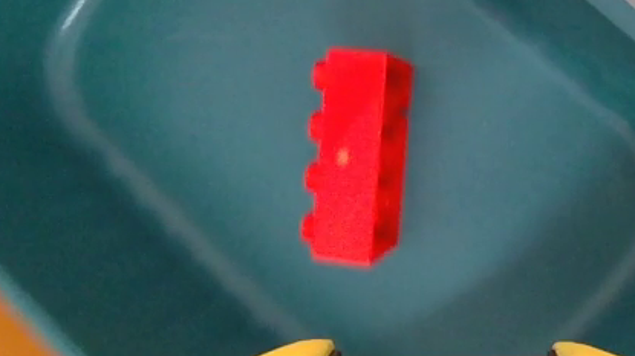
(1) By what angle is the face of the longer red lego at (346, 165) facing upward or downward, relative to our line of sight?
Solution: Downward by 3°.
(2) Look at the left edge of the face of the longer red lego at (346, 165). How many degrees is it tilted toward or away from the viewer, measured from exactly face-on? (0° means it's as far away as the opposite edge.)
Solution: Away from the viewer by 21°.
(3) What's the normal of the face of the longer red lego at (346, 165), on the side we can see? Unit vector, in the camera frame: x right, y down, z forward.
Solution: x=-0.40, y=0.08, z=-0.91
